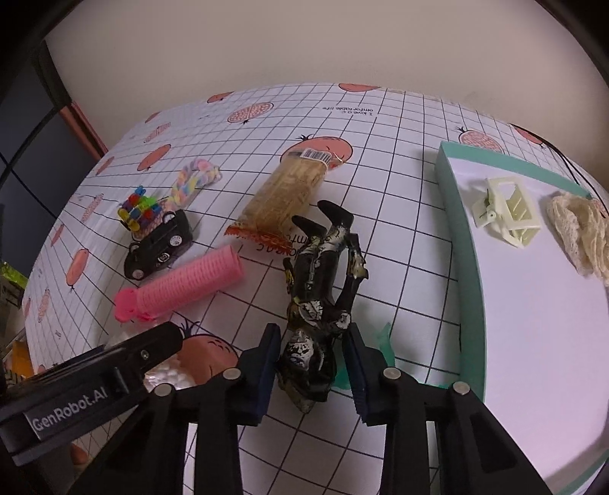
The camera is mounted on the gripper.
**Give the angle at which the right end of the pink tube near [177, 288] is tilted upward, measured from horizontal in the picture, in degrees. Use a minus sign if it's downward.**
23

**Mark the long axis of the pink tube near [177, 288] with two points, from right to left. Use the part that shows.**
[241, 262] and [114, 316]

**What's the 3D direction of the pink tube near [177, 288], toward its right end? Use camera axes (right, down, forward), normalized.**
x=0.93, y=-0.34, z=0.11

